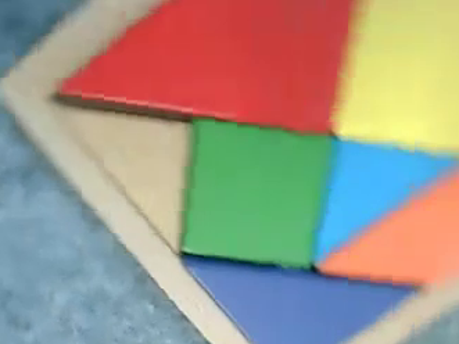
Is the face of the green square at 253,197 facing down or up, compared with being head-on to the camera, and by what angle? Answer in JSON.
{"direction": "down", "degrees": 12}
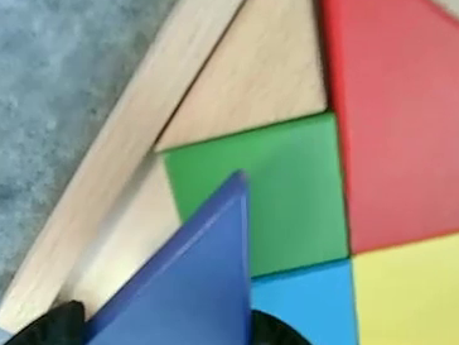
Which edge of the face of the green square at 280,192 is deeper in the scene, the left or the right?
right
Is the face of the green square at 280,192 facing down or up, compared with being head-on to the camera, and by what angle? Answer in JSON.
{"direction": "down", "degrees": 28}
